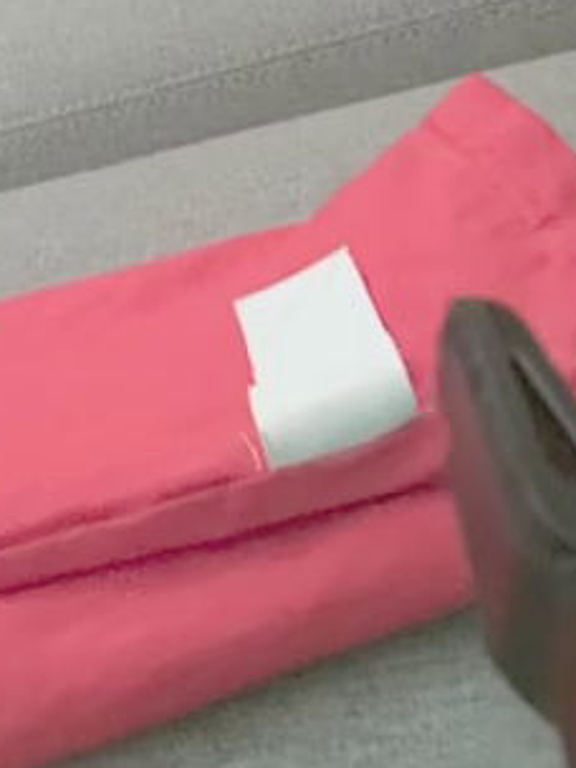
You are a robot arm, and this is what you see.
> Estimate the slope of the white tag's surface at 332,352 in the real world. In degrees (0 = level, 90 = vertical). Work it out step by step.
Normal (right, down, forward): x=-0.32, y=-0.83, z=-0.45
Up: x=-0.23, y=-0.77, z=-0.59
Result: 10°.
